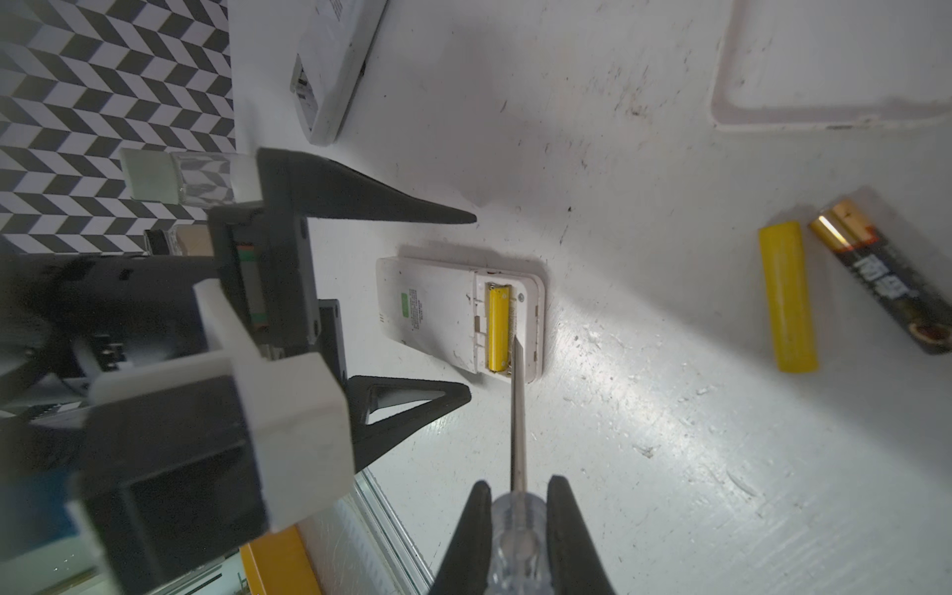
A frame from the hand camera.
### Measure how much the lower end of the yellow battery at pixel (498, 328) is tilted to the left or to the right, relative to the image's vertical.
0 degrees

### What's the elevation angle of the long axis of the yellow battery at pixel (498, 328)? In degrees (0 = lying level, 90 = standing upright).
0 degrees

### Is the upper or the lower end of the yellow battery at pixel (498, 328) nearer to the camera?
Upper

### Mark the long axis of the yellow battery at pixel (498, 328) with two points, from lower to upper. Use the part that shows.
(498, 371) and (498, 285)

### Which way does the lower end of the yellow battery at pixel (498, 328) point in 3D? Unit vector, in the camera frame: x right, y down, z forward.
x=0.01, y=0.98, z=0.19

